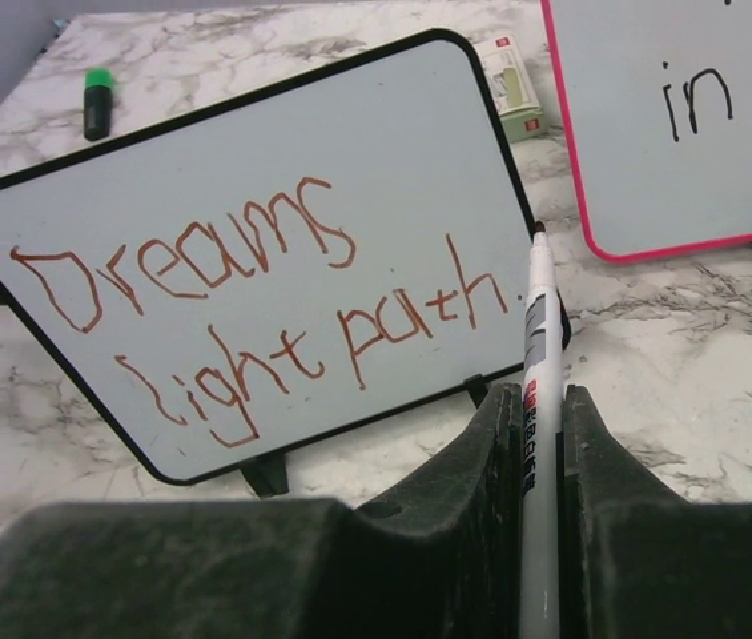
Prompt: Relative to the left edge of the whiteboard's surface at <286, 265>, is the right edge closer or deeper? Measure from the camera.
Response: closer

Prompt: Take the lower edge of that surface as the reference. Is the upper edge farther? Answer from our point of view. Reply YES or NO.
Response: NO

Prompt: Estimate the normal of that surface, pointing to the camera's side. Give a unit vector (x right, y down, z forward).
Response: (-0.12, 0.41, -0.90)

